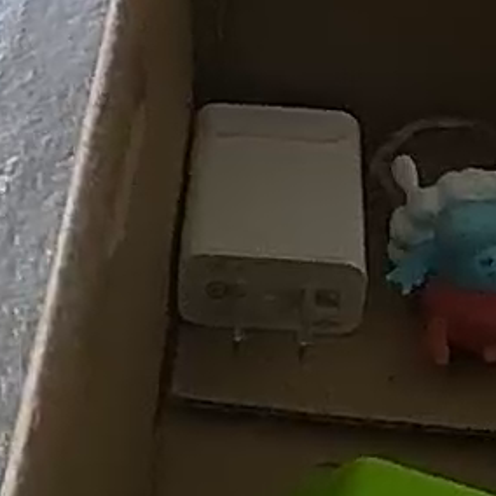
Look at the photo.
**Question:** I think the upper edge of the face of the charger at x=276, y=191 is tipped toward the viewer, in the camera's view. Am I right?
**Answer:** no

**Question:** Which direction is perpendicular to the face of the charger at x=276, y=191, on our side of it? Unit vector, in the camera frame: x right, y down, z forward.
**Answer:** (0.09, -0.63, -0.77)

